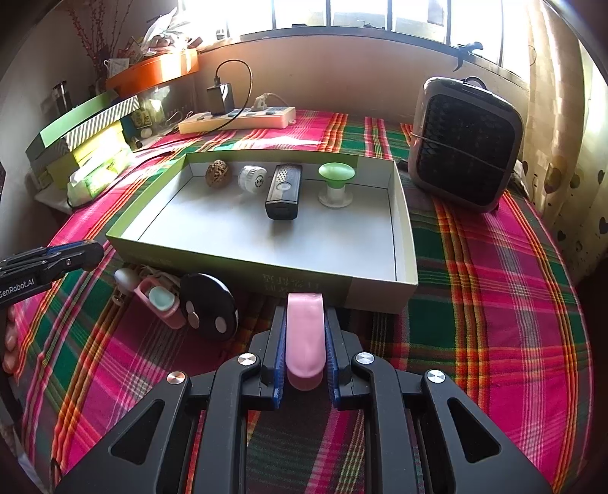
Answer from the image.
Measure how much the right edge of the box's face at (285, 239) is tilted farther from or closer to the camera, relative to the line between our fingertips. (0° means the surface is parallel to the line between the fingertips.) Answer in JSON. {"direction": "closer", "degrees": 2}
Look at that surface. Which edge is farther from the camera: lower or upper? The upper edge
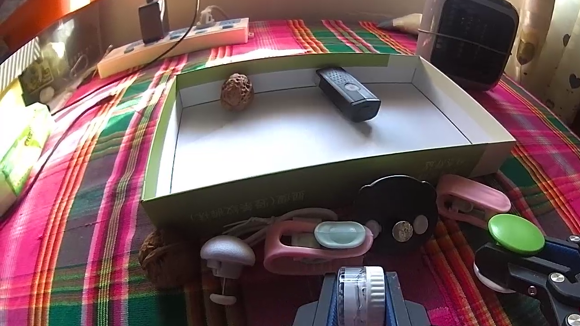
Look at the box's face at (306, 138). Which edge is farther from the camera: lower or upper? The upper edge
